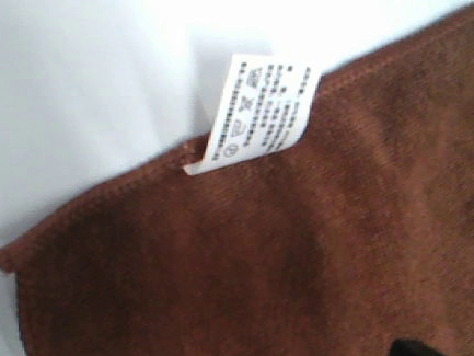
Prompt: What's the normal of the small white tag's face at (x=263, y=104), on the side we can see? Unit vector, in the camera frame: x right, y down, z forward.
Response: [0.55, 0.46, -0.70]

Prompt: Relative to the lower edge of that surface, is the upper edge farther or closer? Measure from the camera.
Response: Closer

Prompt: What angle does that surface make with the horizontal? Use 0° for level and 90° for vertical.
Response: 30°

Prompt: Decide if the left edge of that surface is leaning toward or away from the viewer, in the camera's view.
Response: Toward

